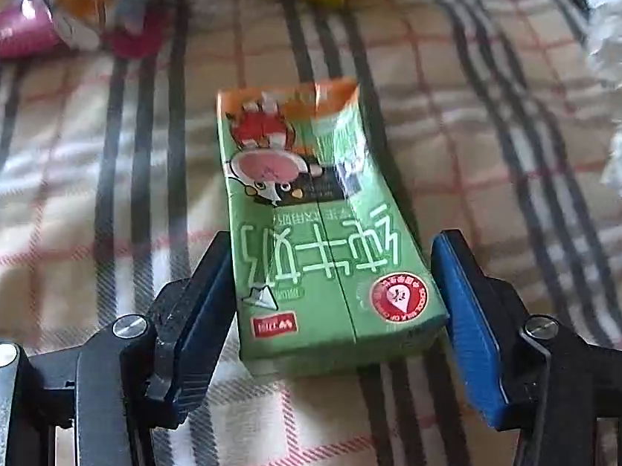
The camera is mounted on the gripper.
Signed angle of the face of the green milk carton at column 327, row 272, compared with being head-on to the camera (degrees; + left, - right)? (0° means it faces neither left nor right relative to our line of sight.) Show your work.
Normal (right, down, forward): [0.02, -0.59, -0.81]
Result: -3
